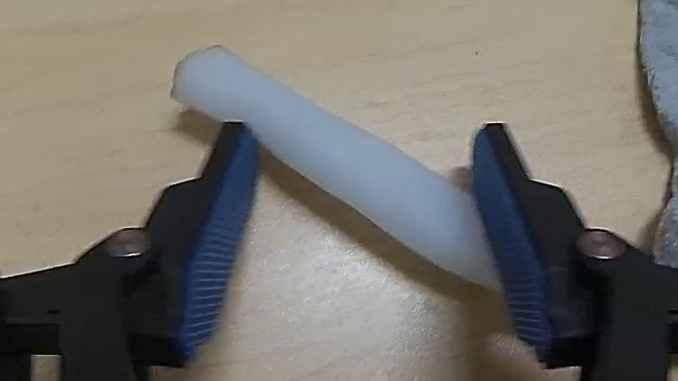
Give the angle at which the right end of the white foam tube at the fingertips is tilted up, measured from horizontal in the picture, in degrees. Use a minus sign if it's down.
-34
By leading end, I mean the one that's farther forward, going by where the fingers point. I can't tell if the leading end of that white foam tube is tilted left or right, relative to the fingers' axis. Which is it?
left
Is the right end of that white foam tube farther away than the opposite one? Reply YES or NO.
NO
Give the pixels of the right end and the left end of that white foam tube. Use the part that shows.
510,267 and 188,51
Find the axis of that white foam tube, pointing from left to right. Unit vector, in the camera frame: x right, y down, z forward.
x=0.81, y=0.57, z=-0.15
